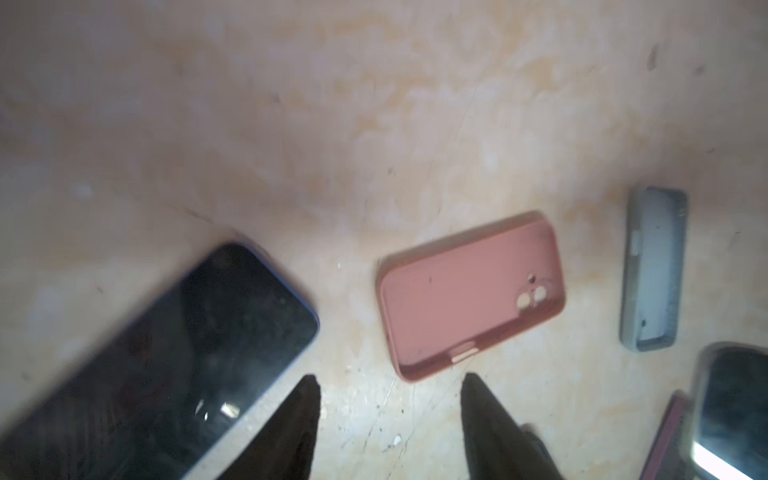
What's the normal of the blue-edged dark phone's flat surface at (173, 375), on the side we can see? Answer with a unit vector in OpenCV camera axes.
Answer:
[0.29, 0.07, -0.96]
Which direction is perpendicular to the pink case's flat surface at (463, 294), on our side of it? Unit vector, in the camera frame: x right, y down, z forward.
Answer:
[0.30, 0.05, -0.95]
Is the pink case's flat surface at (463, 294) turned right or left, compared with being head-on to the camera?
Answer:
right
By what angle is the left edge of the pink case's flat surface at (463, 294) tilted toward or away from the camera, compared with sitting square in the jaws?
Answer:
toward by 18°
